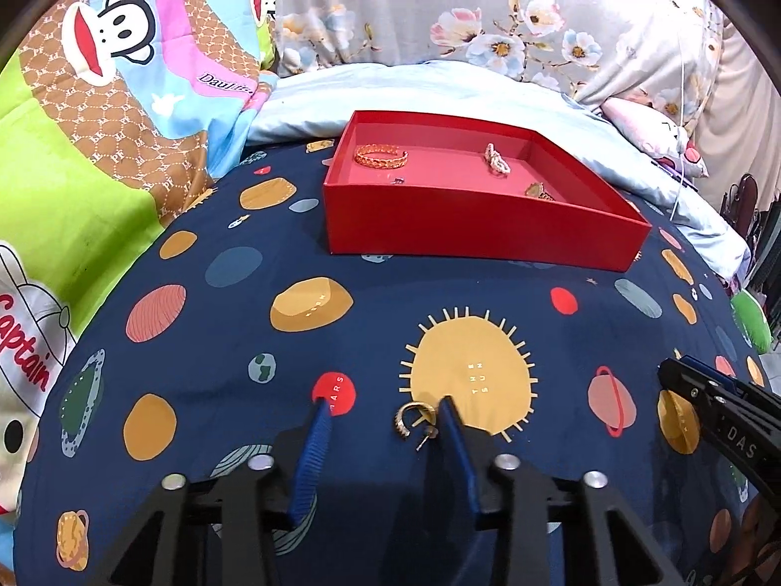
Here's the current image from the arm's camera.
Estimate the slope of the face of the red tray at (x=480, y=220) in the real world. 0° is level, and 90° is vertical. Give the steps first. Normal (right, down, forward): (0.02, 0.73, -0.68)
Up: (0.04, -0.71, -0.71)
Result: 88 deg
